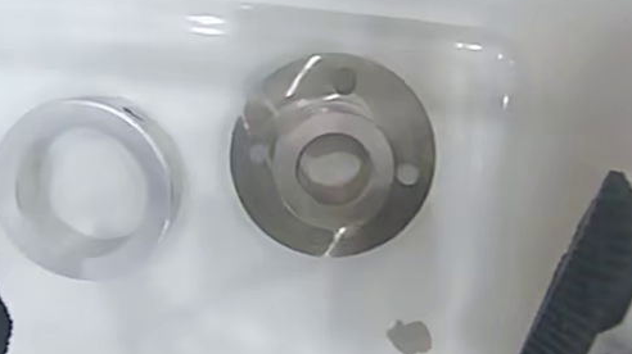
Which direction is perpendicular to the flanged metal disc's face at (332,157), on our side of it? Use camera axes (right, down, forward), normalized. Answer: x=0.00, y=0.23, z=-0.97
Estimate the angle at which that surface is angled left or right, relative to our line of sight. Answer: 2° right
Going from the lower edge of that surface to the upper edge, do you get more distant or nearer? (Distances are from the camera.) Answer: nearer
